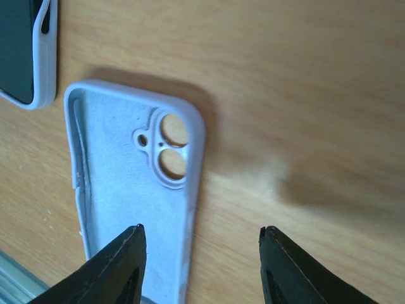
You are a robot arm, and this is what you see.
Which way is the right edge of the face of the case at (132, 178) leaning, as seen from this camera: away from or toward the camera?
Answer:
toward
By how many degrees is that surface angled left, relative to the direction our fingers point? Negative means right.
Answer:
24
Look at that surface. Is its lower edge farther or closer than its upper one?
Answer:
farther
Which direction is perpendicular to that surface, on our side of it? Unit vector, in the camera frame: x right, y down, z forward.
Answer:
(-0.41, 0.37, -0.84)
